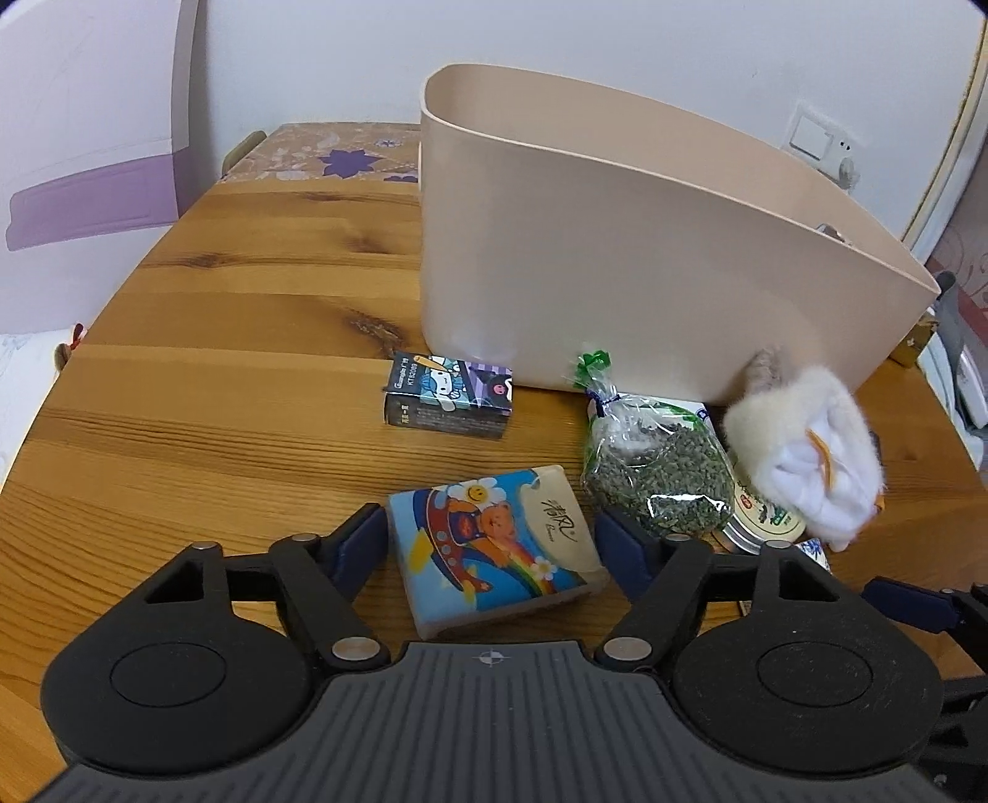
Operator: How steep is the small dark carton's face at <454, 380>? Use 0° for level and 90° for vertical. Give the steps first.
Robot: Normal (right, down, forward): [0.15, -0.61, -0.78]
Up: [0.15, -0.65, -0.75]
Result: 3 deg
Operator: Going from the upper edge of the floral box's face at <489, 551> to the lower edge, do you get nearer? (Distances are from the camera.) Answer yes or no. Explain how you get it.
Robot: Normal (right, down, forward): [0.14, -0.61, -0.78]
Result: yes
